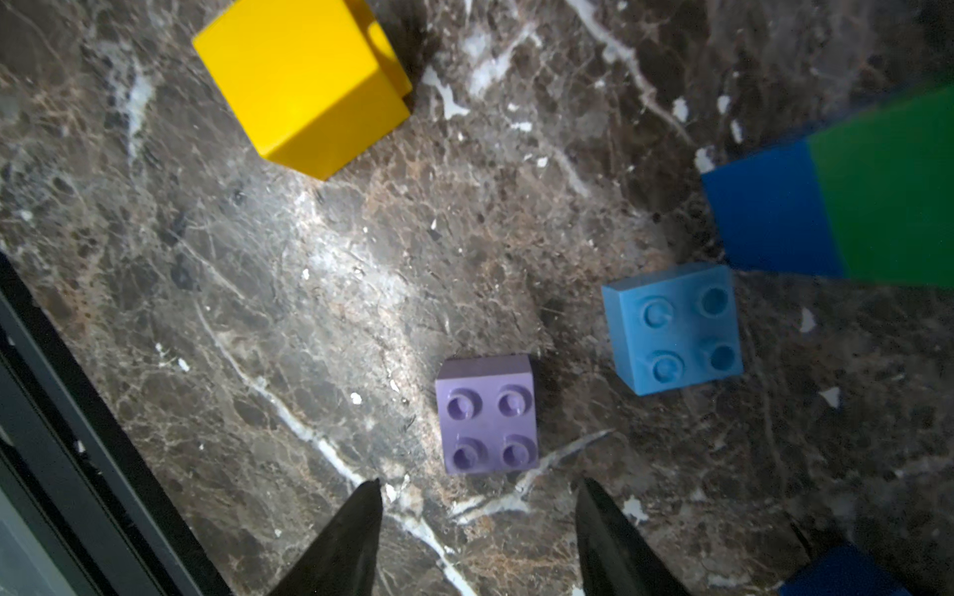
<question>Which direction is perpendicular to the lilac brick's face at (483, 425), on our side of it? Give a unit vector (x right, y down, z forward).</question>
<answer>[-0.06, 0.11, -0.99]</answer>
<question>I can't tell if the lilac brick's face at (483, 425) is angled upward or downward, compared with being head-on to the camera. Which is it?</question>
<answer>Down.</answer>
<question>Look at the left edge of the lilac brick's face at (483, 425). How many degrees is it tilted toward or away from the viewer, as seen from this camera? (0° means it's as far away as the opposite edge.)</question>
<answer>2 degrees away.</answer>
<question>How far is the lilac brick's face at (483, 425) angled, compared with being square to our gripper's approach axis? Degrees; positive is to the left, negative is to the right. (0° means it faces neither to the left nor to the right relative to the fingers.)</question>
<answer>4</answer>
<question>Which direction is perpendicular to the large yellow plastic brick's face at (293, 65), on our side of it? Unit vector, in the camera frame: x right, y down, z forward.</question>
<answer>[-0.05, 0.16, -0.99]</answer>
